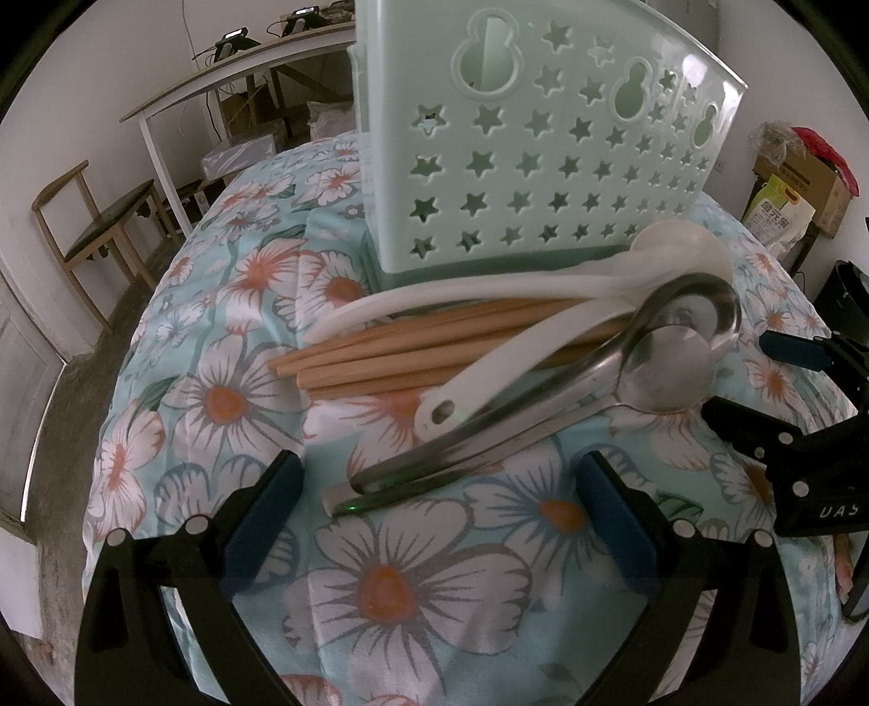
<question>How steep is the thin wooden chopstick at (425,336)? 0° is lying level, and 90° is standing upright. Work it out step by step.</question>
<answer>Ends: right (578,305); left (274,372)
Axis, left to right (right, down, forward): (0.98, -0.21, -0.05)
Up: (-0.06, -0.63, -0.78)
Result: 6 deg</answer>
